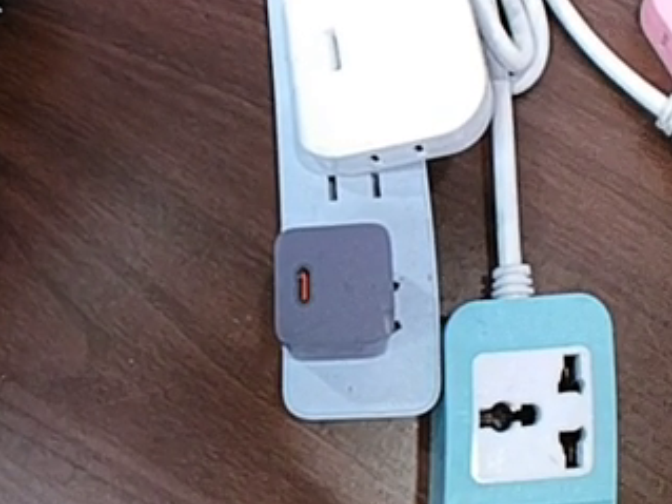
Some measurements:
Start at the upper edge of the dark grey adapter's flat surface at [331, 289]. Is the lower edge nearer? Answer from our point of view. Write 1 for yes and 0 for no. 1
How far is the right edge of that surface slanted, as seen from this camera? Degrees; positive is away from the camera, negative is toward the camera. -3
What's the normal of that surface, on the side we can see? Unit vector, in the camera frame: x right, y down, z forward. (-0.05, -0.27, -0.96)
